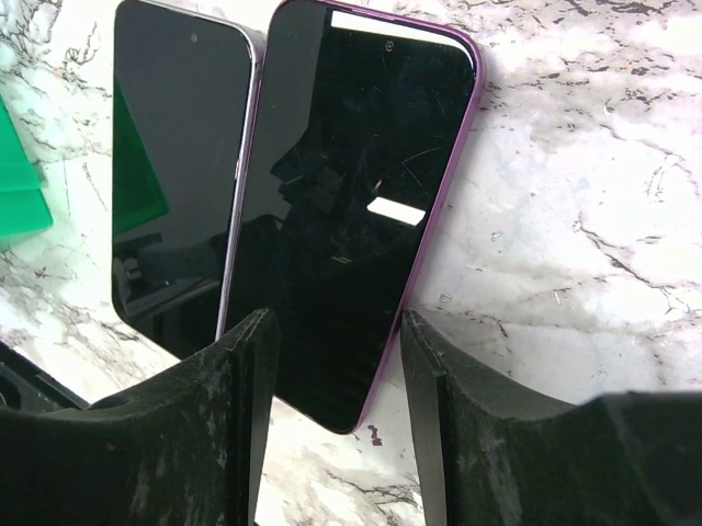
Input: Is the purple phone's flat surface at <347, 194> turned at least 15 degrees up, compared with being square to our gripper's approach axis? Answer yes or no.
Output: Yes
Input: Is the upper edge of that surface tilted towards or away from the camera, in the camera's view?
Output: Towards the camera
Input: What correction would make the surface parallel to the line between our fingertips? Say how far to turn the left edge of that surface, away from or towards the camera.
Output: Turn it towards the camera by 26 degrees
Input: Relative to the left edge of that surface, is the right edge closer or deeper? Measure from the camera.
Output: Closer
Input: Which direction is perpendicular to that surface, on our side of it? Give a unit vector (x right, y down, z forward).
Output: x=-0.44, y=0.29, z=-0.85
